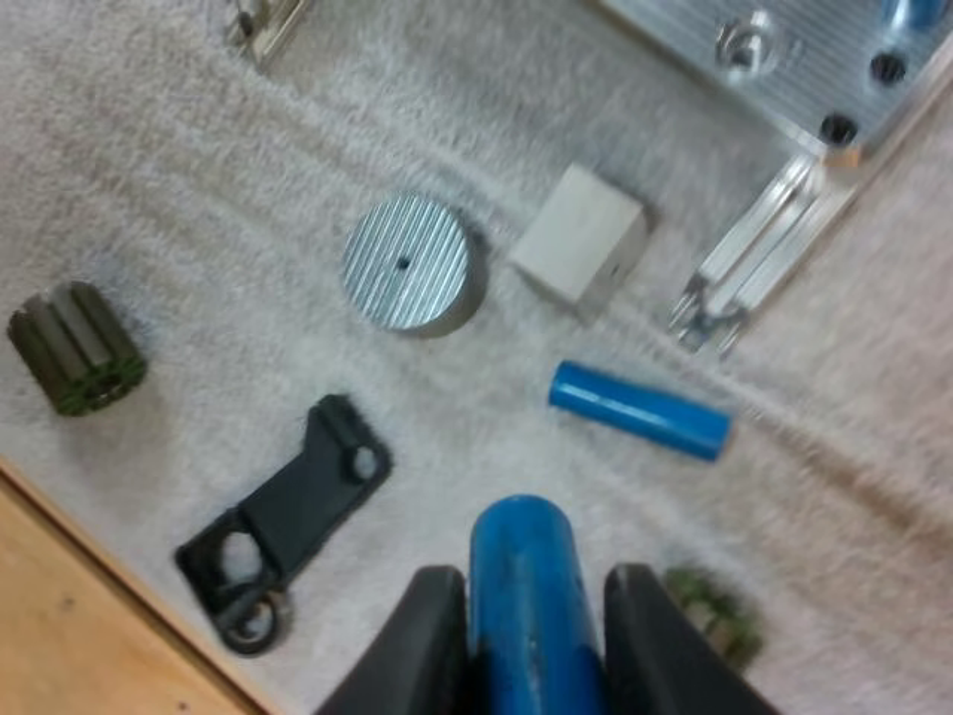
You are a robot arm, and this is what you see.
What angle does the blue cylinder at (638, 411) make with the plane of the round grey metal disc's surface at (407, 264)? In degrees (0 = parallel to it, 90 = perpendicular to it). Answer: 1 deg
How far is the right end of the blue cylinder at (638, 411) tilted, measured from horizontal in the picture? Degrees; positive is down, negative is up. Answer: 20
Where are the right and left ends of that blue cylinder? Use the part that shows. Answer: (726, 443) and (553, 380)
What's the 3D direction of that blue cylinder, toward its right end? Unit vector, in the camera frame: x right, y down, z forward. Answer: [0.91, 0.33, -0.26]
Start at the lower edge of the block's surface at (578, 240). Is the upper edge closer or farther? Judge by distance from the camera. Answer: farther
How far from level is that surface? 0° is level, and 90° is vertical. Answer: 4 deg
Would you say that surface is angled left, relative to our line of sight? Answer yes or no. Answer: yes
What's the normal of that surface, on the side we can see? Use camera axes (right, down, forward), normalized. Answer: [-0.25, -0.15, -0.96]
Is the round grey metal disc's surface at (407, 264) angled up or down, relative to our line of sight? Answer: up
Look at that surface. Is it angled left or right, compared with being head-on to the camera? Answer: left
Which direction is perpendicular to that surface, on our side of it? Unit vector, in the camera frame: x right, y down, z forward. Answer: [-0.25, -0.13, -0.96]
